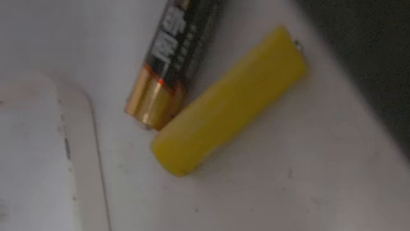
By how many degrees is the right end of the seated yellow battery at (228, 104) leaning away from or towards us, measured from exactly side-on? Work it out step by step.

Ends: right (296, 44); left (161, 164)
Axis, left to right (right, down, forward): [0.73, -0.63, -0.27]
Result: 13 degrees towards

